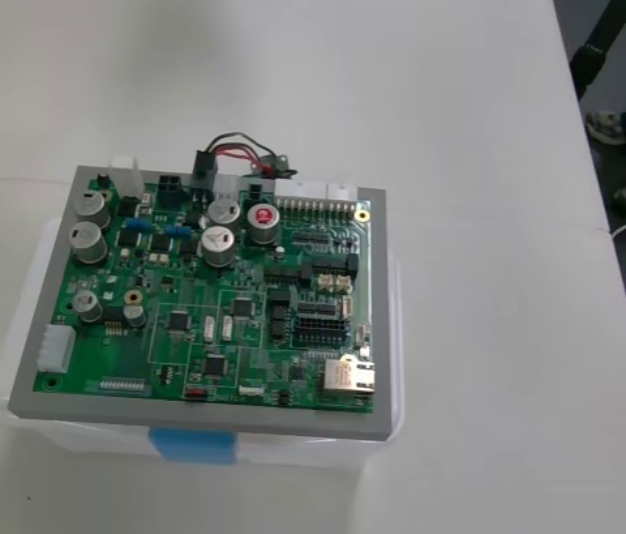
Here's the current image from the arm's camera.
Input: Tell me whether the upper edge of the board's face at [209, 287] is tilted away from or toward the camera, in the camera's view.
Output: away
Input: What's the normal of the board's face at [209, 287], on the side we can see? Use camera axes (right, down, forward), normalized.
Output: [0.06, -0.58, -0.81]
